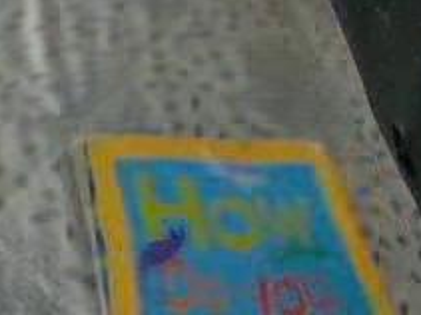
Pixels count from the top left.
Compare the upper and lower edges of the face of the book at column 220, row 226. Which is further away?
upper

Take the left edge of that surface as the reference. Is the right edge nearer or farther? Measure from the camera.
farther

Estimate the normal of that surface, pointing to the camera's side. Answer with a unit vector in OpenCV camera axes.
x=0.33, y=-0.53, z=-0.78

